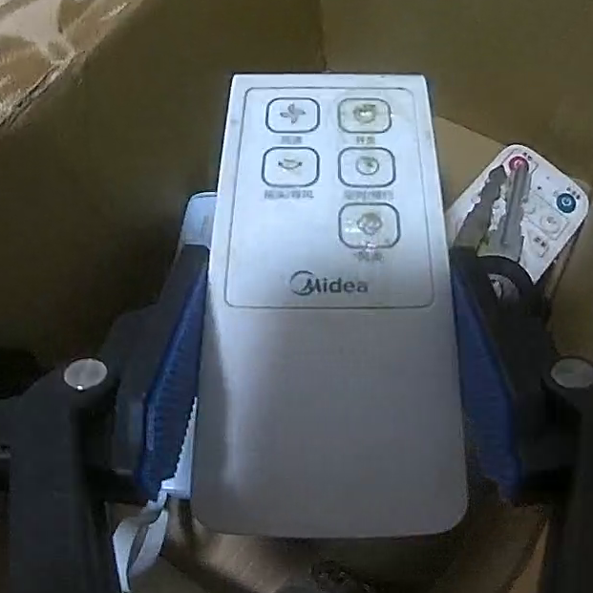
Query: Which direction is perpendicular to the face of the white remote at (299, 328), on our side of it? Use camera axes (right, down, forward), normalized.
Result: [0.04, -0.29, -0.96]
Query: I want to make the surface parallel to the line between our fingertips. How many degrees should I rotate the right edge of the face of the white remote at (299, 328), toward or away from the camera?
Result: Turn it 4 deg toward the camera.
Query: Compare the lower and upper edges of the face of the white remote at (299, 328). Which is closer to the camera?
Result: Lower.
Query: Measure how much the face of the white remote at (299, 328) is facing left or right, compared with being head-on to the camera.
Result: 2 deg right.
